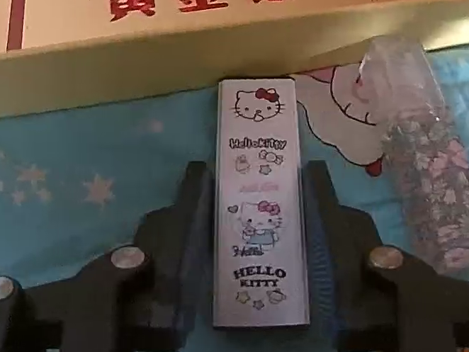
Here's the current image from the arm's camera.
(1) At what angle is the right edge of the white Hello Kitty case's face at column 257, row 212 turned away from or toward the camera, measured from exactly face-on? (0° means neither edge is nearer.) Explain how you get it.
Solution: Normal (right, down, forward): x=0.03, y=-0.33, z=-0.94
Result: Away by 4°.
